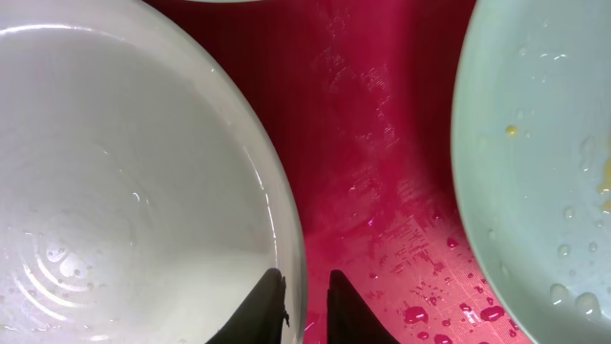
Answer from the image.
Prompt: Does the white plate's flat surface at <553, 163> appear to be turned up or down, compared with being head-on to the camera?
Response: down

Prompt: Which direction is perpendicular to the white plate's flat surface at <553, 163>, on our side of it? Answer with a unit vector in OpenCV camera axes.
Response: [-0.18, 0.18, -0.97]

